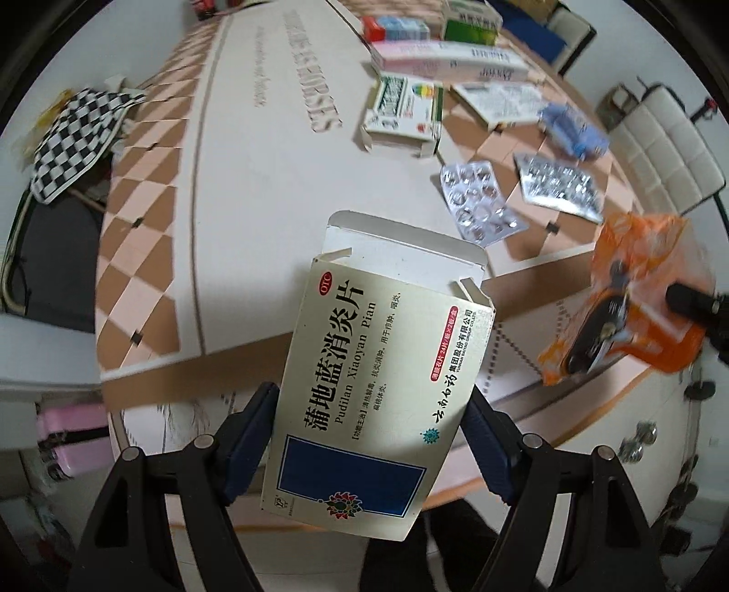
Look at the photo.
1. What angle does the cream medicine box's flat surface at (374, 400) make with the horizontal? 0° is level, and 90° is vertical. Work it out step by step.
Normal (right, down, forward): (-0.02, -0.03, -1.00)
Up: (-0.01, -0.22, -0.97)
Result: 11°.
